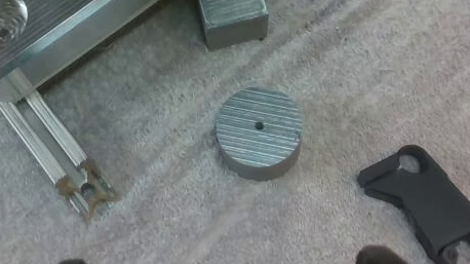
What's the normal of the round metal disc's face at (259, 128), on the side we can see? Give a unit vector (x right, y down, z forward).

(-0.06, -0.33, -0.94)

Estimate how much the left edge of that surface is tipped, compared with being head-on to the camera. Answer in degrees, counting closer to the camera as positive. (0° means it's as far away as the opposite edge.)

-2

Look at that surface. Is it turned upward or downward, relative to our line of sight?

upward

